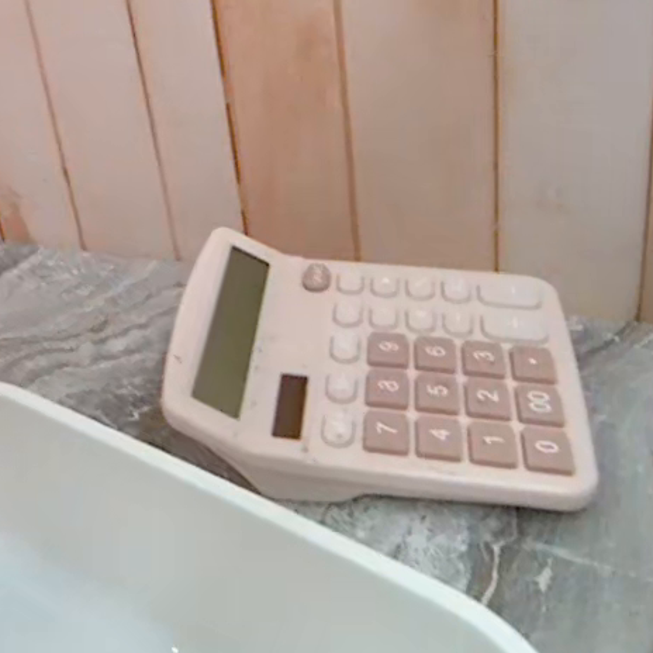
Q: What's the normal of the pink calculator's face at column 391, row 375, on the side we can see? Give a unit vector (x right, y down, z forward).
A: [0.04, -0.78, -0.62]
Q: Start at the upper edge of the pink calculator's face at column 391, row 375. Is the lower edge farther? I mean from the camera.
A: no
